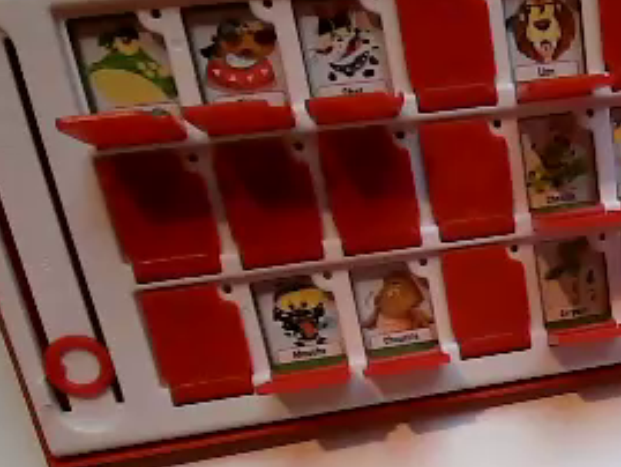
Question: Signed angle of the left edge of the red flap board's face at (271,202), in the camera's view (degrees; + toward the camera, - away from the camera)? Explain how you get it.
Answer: Normal (right, down, forward): x=-0.06, y=0.01, z=-1.00
Result: -6

